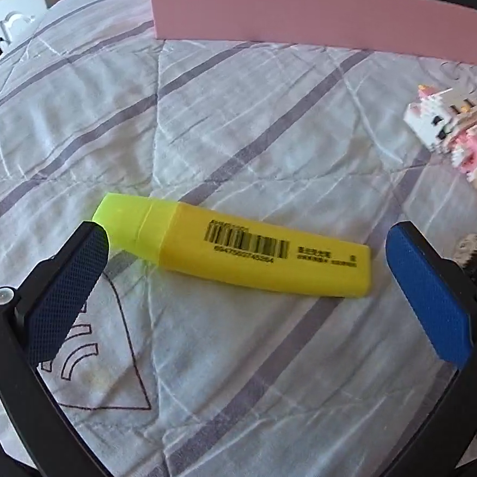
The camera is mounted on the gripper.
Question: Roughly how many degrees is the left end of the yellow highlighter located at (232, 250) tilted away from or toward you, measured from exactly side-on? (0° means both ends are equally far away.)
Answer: 0°

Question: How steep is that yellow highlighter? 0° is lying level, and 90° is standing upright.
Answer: 4°

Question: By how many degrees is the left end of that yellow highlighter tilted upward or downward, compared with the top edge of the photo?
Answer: 13° upward

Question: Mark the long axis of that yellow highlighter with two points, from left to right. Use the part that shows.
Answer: (94, 210) and (373, 276)

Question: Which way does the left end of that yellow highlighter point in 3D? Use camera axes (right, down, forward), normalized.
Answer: [-0.97, -0.23, -0.01]

